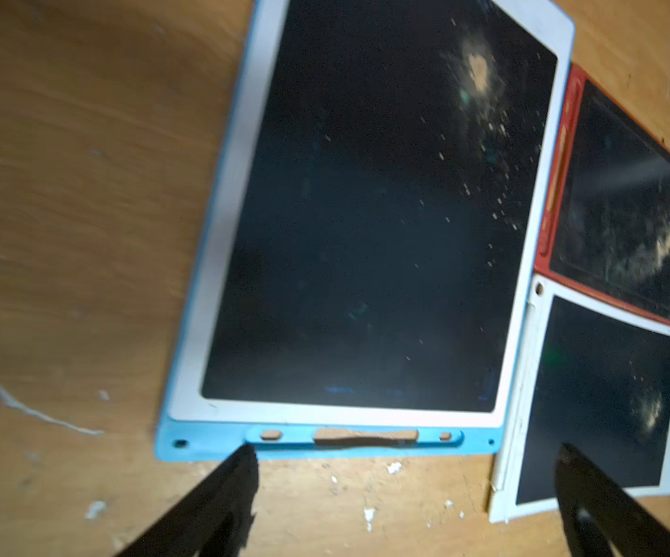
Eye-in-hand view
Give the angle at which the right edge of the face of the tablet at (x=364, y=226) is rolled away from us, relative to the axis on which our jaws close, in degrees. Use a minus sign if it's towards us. 27
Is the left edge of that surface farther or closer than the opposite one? Closer.
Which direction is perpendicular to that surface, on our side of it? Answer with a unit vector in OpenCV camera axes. [0.27, 0.05, -0.96]
